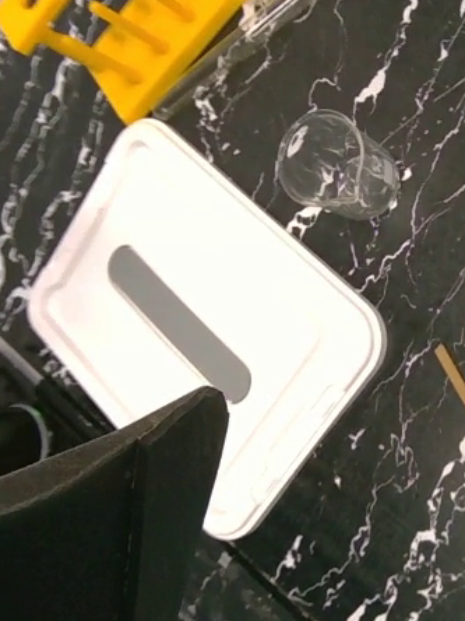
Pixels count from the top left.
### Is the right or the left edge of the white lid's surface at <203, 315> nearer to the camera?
Right

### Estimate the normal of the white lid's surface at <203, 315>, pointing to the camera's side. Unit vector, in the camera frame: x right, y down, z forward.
[-0.58, -0.05, -0.81]

